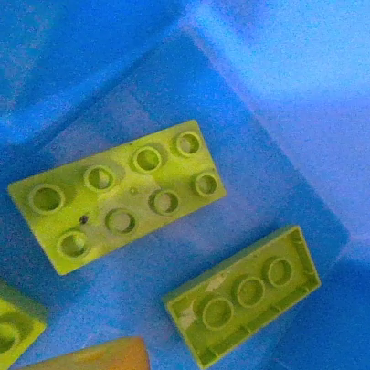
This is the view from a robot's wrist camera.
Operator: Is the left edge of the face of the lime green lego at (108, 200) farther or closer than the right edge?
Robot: Closer
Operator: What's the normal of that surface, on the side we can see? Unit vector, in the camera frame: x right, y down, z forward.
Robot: x=0.33, y=0.00, z=-0.94
